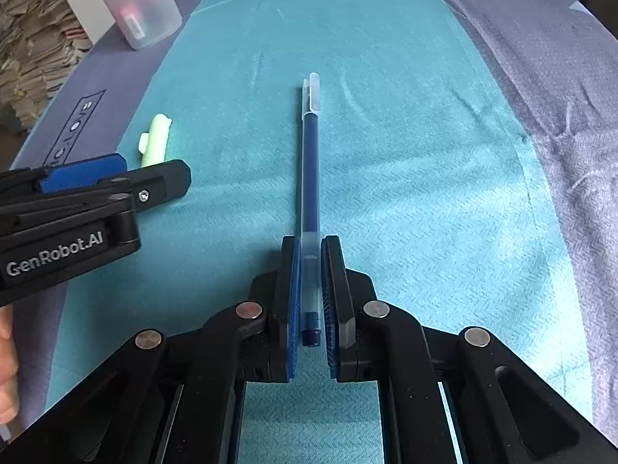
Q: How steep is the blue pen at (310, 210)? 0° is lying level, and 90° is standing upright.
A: 1°.
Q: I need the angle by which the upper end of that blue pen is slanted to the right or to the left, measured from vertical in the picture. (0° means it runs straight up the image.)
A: 0°.
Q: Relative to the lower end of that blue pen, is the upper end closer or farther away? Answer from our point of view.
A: Farther away.
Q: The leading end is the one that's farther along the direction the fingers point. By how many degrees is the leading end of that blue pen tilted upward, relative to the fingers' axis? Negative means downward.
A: 37
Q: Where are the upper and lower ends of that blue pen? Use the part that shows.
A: (309, 73) and (311, 346)
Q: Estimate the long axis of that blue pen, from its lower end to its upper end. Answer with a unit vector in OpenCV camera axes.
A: [0.00, -0.90, 0.43]
